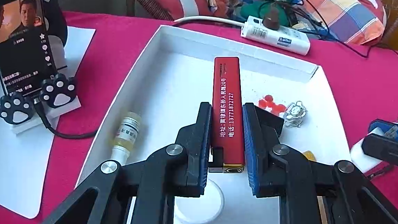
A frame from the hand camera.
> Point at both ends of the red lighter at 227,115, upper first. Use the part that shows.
225,57 and 229,172
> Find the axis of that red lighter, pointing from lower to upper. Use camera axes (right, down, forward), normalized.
x=0.06, y=-0.85, z=0.52
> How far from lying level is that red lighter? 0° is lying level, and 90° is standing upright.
4°
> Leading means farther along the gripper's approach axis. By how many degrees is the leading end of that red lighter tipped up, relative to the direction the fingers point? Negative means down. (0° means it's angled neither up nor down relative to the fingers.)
29
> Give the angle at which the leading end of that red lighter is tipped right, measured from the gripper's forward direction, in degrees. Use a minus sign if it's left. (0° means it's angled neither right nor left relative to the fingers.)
-1
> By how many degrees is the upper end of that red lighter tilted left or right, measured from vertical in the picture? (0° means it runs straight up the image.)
left by 2°
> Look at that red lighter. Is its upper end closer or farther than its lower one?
farther
